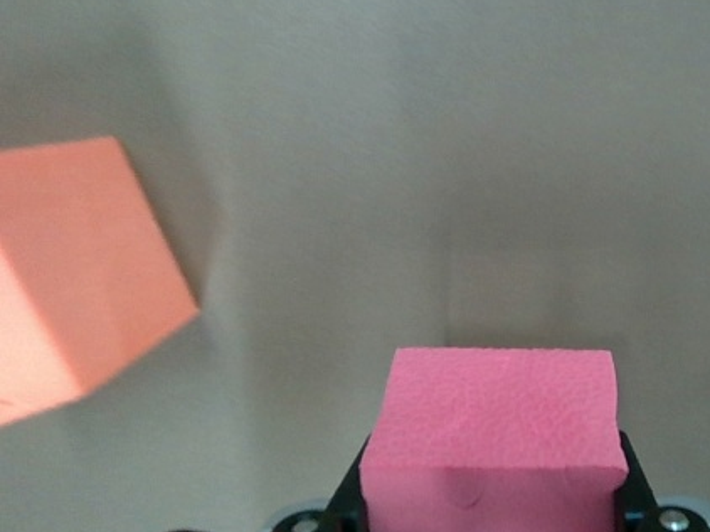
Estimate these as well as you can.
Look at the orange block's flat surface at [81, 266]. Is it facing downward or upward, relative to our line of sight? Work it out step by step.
Normal (right, down, forward): (0.88, -0.24, -0.41)
Result: up
